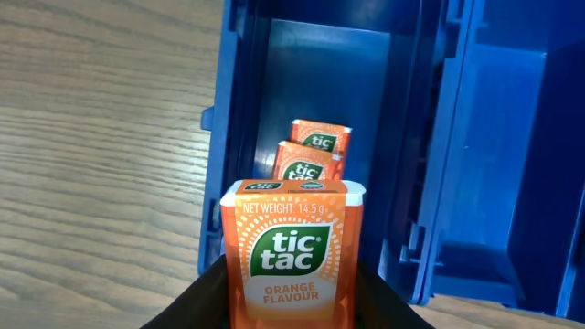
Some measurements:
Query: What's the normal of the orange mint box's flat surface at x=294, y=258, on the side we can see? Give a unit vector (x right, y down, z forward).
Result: x=0.00, y=0.12, z=-0.99
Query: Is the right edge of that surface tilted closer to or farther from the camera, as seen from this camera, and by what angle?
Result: 0 degrees
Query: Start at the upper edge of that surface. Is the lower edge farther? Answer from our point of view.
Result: yes
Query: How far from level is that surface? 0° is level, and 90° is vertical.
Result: 3 degrees
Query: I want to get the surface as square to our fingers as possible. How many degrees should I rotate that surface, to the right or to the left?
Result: turn it 3 degrees left
